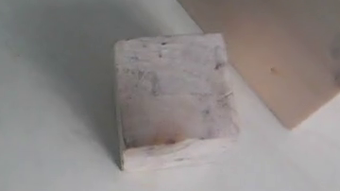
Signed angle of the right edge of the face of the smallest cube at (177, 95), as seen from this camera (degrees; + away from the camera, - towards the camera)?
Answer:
8
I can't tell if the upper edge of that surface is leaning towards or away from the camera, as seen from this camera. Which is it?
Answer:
away
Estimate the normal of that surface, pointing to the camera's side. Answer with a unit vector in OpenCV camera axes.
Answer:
x=0.11, y=-0.35, z=-0.93
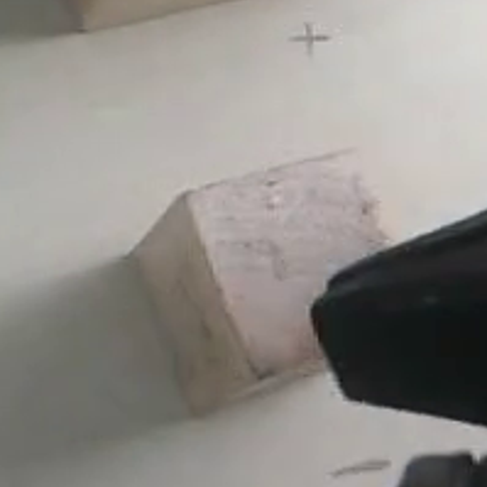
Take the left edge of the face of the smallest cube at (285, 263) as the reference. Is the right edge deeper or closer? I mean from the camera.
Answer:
deeper
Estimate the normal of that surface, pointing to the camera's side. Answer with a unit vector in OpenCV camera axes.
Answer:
x=0.33, y=-0.29, z=-0.90
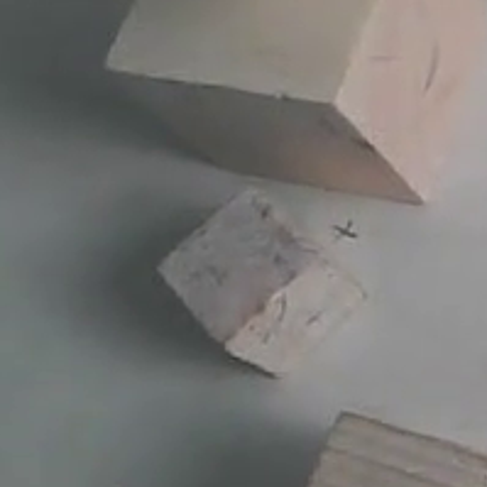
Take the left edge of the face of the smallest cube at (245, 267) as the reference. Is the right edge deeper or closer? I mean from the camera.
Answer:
closer
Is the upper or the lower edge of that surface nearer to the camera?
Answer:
lower
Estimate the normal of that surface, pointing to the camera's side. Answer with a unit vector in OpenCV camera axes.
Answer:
x=-0.45, y=-0.34, z=-0.83
